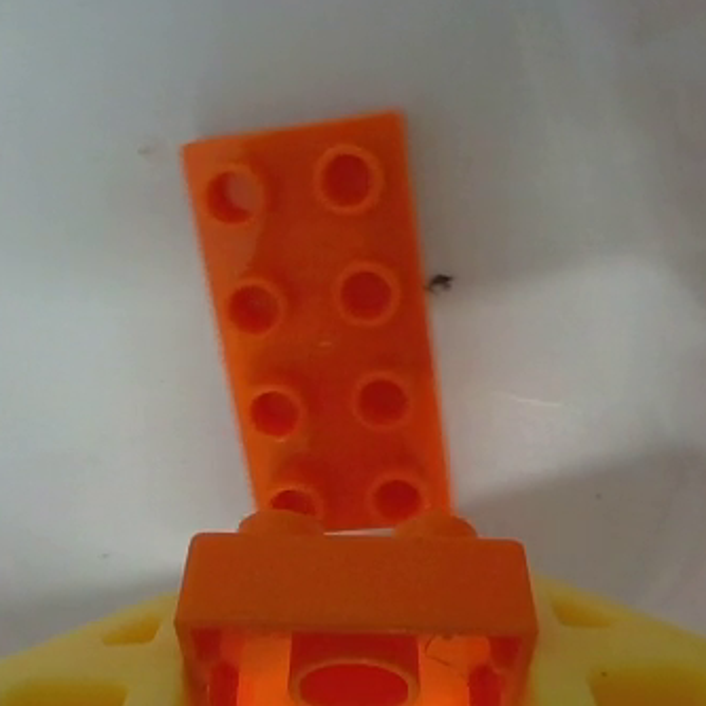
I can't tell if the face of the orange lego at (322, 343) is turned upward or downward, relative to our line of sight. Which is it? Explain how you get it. Normal (right, down, forward): x=-0.08, y=0.27, z=-0.96
Result: downward
